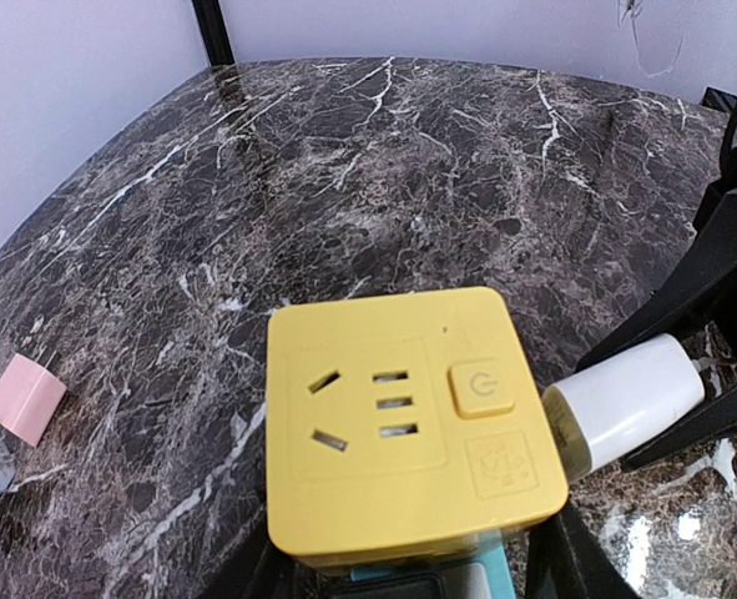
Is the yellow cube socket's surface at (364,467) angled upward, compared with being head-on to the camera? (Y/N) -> Y
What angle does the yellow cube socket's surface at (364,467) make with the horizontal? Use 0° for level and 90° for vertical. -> 5°
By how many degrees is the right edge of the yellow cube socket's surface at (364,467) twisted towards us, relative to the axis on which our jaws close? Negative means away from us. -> -1
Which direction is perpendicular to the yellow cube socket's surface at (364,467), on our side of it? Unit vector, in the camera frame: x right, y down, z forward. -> [-0.03, -0.64, -0.77]
